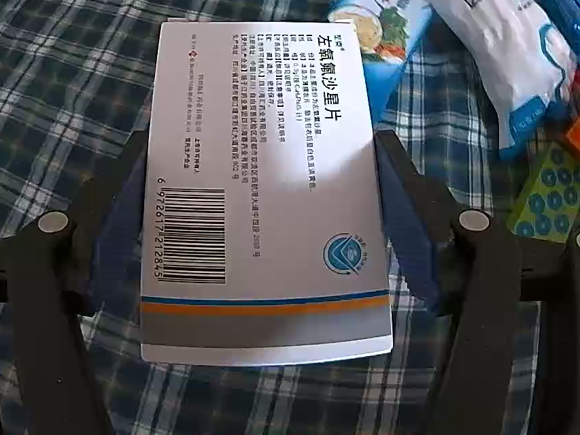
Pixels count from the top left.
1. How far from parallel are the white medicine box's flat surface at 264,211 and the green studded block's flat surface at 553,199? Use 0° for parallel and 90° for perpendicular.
6°.
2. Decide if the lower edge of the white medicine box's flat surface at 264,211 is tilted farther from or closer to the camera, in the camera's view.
Closer.
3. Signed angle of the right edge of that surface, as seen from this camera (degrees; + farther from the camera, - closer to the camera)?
4
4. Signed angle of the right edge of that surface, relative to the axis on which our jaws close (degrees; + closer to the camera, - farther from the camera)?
-3
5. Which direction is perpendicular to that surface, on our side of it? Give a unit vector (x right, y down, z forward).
x=0.12, y=-0.14, z=-0.98
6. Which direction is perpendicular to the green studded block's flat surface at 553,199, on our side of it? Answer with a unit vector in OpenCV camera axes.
x=0.11, y=-0.25, z=-0.96
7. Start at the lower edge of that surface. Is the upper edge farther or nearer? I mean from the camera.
Farther.
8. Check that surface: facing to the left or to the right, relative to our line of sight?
Right.
